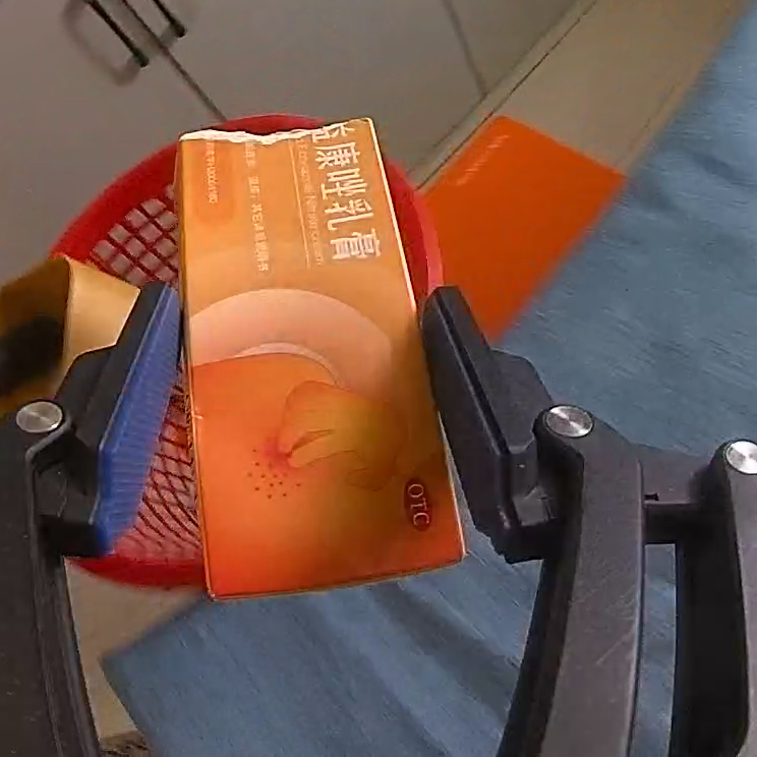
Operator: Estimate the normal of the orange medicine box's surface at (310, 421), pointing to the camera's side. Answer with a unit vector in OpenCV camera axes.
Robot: [0.04, -0.19, -0.98]
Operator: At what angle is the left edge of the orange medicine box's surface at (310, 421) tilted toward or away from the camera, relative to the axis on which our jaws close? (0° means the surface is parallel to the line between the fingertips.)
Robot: away by 5°
